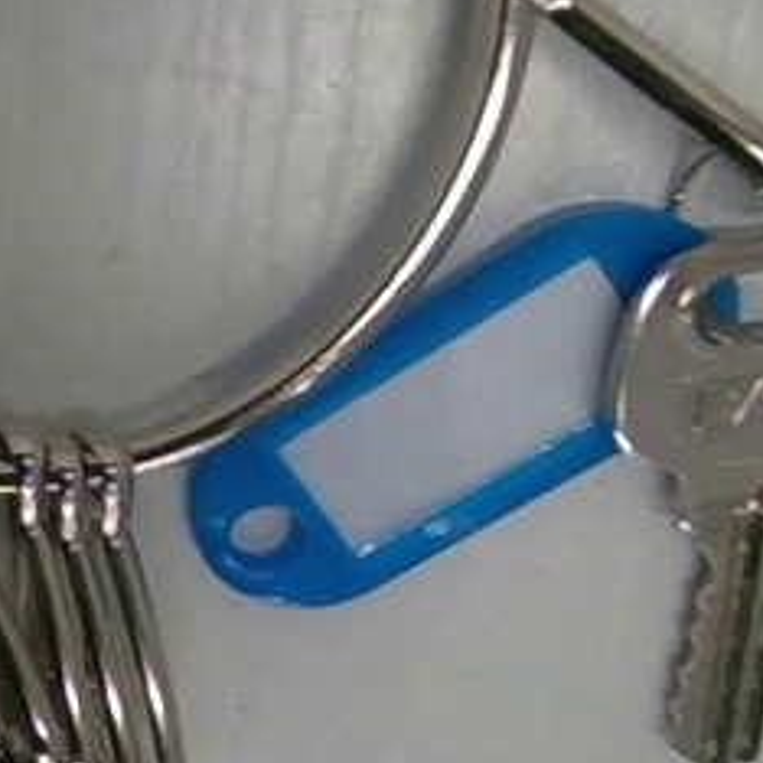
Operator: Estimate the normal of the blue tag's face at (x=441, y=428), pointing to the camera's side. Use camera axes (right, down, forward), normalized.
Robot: [0.24, 0.30, -0.92]
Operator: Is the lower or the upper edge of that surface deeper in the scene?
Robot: Lower.
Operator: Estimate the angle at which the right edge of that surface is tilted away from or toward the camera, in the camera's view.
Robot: Away by 17 degrees.
